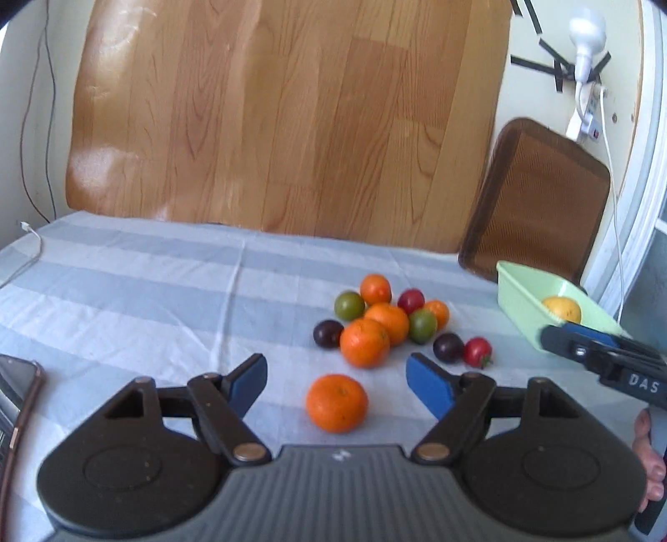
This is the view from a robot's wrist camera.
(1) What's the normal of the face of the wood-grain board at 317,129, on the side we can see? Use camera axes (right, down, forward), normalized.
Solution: (0.07, 0.45, -0.89)
